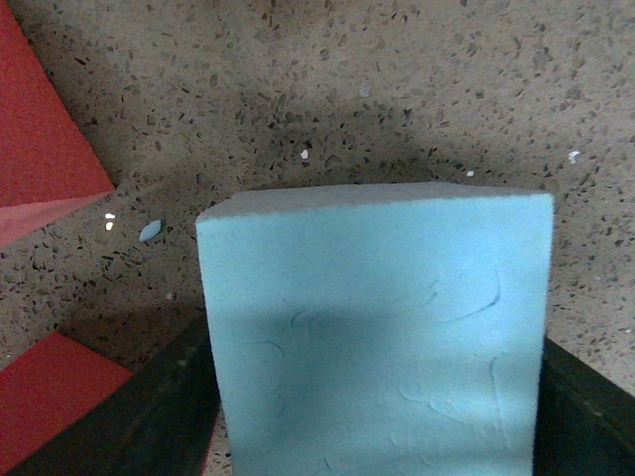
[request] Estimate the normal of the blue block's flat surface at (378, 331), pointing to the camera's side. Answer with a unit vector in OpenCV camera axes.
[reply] x=0.08, y=0.13, z=-0.99
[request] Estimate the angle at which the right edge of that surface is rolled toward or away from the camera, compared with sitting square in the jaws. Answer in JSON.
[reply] {"direction": "away", "degrees": 4}
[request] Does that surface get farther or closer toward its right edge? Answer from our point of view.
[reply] farther
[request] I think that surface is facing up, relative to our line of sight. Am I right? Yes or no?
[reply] no
